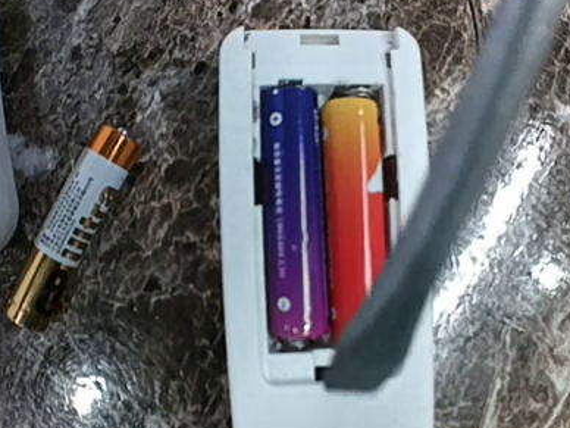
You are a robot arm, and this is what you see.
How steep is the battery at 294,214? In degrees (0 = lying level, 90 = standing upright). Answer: 0 deg.
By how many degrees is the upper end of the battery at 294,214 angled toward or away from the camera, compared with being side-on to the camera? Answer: 4 deg away.
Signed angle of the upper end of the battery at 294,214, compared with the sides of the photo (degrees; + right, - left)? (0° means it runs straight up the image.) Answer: -2
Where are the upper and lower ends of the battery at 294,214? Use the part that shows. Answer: 289,84 and 299,345
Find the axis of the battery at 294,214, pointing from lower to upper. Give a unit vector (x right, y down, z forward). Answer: (-0.04, -1.00, 0.07)
